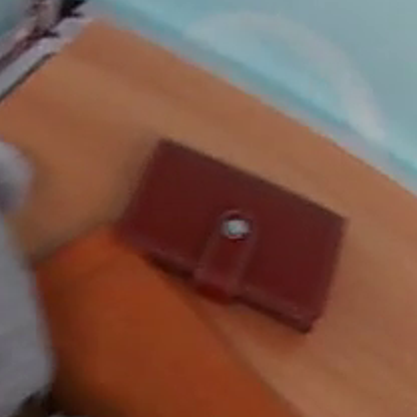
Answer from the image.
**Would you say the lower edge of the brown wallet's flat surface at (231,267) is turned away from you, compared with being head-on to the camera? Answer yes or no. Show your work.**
Normal (right, down, forward): x=0.21, y=-0.59, z=-0.78
Result: No

